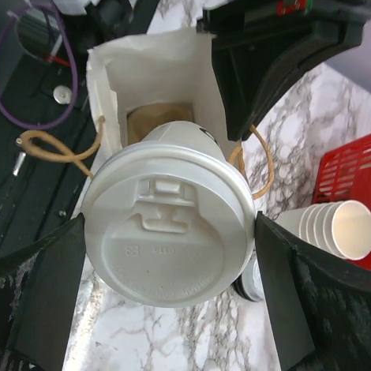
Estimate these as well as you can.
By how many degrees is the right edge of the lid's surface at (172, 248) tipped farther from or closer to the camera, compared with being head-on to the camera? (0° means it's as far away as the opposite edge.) 8° closer to the camera
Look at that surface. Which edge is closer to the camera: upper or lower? the upper edge
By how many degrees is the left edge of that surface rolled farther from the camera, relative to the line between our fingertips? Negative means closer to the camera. 4
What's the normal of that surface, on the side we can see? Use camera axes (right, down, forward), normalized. x=-0.07, y=0.43, z=-0.90
